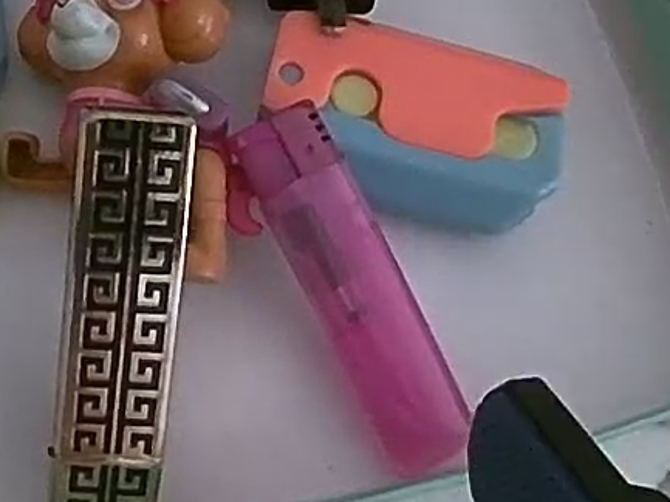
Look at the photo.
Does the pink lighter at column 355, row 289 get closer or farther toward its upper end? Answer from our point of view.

closer

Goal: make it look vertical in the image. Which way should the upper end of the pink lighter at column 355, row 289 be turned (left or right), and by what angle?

turn it right by 28 degrees

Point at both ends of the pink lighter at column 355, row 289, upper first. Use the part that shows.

column 261, row 114 and column 444, row 465

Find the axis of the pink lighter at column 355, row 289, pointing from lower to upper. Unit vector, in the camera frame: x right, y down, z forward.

[-0.47, -0.87, -0.13]

